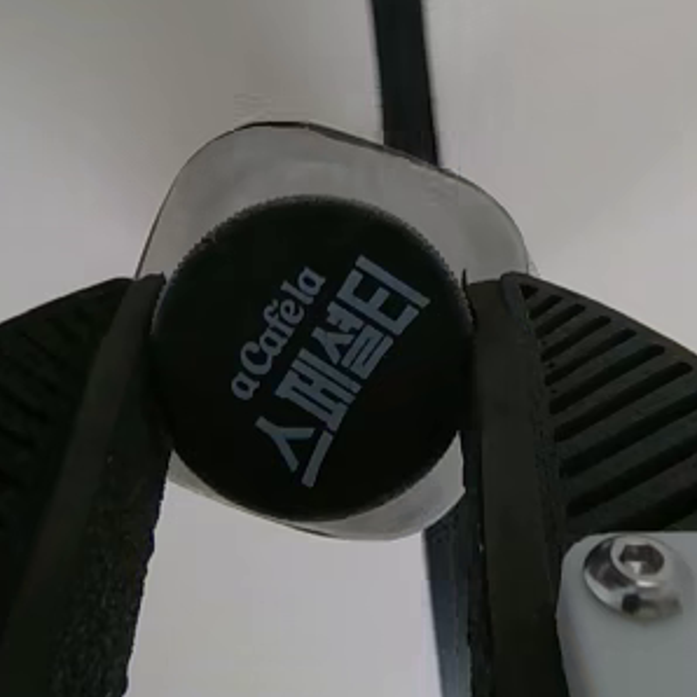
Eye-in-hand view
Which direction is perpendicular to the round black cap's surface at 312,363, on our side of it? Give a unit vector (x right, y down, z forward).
x=-0.07, y=0.23, z=-0.97
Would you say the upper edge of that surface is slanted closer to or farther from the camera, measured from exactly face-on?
closer to the camera
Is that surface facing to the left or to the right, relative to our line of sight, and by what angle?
to the left by 6°
